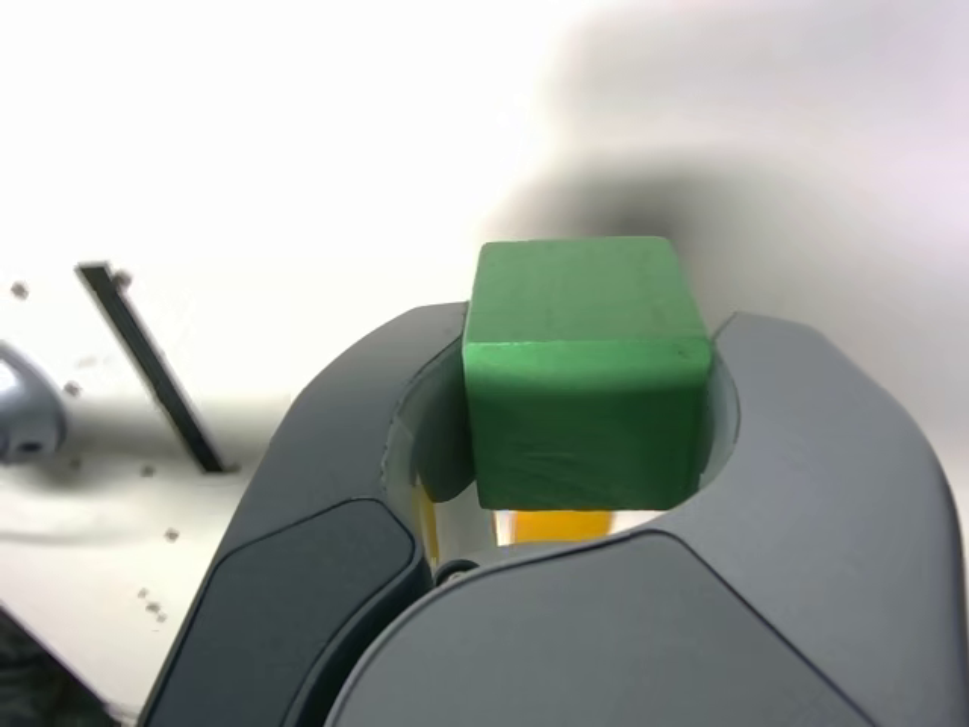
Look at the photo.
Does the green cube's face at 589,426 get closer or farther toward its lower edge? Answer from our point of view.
farther
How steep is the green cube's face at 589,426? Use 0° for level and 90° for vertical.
6 degrees
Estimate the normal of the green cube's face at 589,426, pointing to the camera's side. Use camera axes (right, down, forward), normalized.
x=-0.11, y=0.51, z=-0.85
